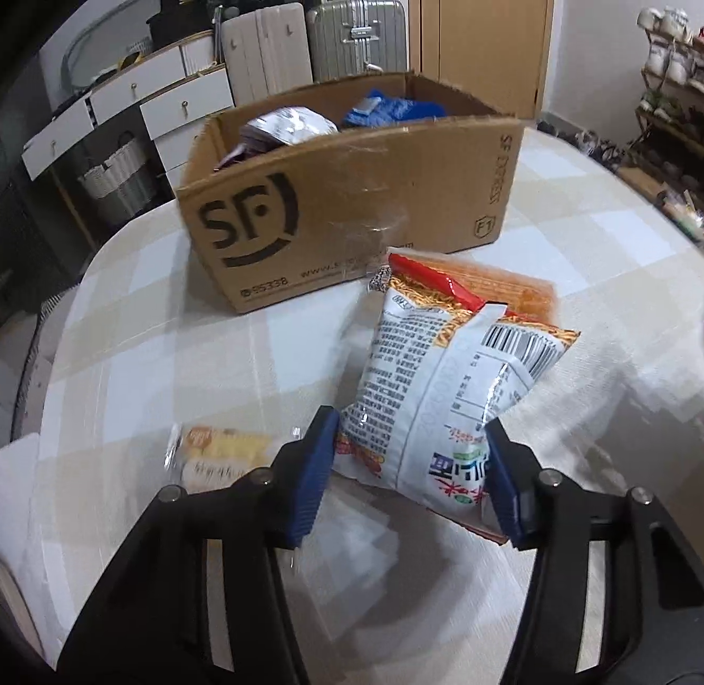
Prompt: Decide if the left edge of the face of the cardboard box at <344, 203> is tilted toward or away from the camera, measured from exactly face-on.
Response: toward

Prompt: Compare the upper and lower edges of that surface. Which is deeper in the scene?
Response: lower

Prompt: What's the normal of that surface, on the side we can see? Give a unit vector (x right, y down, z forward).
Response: (0.25, 0.80, -0.55)

